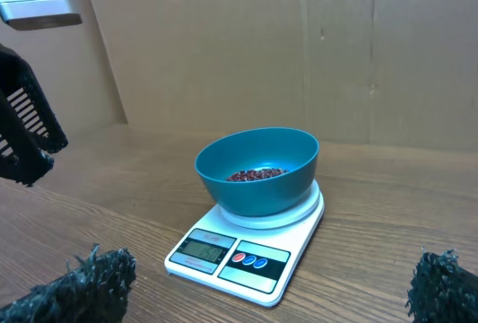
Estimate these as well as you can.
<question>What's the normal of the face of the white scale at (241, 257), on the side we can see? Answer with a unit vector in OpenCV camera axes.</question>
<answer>x=-0.23, y=-0.84, z=-0.49</answer>
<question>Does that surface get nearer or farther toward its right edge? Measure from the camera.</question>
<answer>Nearer</answer>
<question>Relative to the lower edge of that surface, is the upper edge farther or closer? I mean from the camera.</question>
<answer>Farther</answer>
